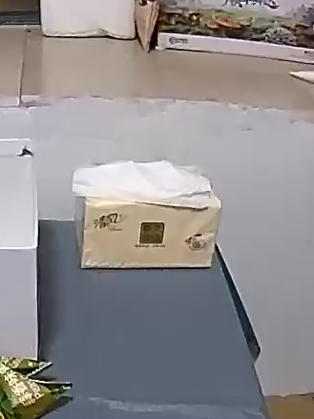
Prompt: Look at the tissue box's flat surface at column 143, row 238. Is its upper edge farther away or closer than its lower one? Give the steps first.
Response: Normal (right, down, forward): (0.19, 0.48, -0.86)
Result: Closer.

